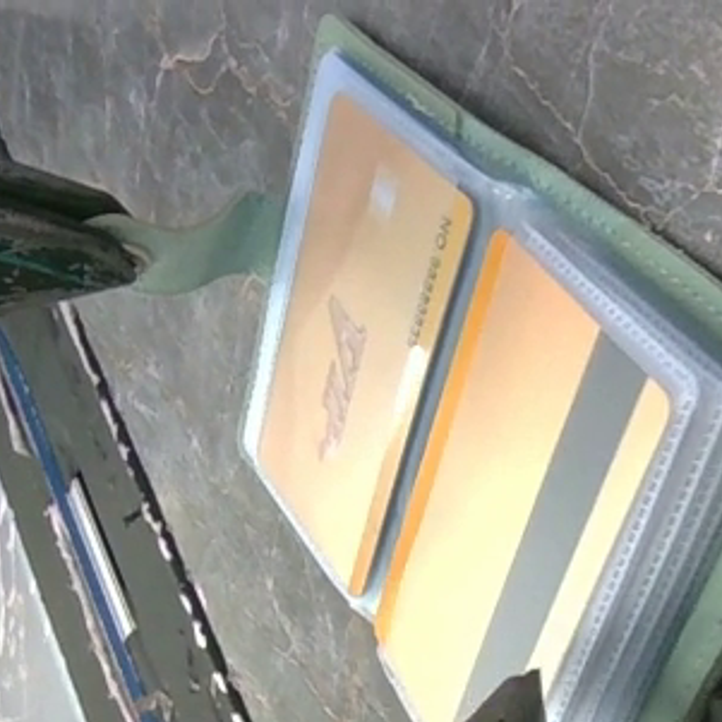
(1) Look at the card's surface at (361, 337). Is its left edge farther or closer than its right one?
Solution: farther
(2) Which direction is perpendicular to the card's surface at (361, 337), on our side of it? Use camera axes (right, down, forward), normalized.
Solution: x=-0.89, y=-0.03, z=-0.45
